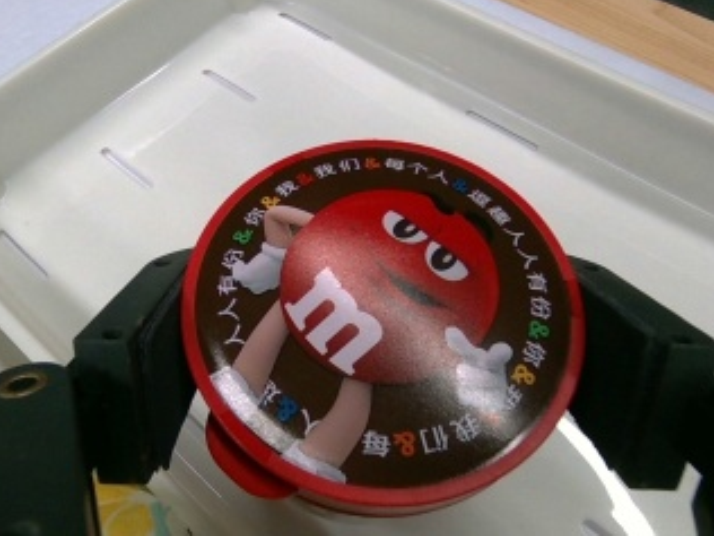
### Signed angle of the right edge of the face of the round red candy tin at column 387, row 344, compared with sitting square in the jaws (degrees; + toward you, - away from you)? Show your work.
Normal (right, down, forward): [0.06, -0.47, -0.88]
Line between the fingertips: [1.00, 0.01, 0.07]
Result: 0

